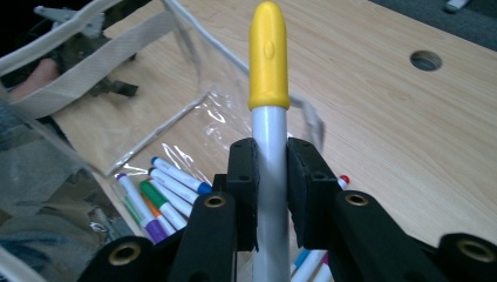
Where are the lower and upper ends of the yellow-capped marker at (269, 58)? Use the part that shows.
(270, 110) and (266, 0)
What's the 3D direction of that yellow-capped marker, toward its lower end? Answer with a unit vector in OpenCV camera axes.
x=0.01, y=0.98, z=-0.20
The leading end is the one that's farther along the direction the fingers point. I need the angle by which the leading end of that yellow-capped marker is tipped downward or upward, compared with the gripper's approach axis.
60 deg up
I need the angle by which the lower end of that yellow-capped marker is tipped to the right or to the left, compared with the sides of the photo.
2 deg right
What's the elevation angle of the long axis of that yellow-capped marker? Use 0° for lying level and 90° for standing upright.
17 deg
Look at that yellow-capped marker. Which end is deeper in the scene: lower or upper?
Upper
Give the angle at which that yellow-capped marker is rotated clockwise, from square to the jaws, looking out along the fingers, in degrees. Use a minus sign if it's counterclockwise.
-1
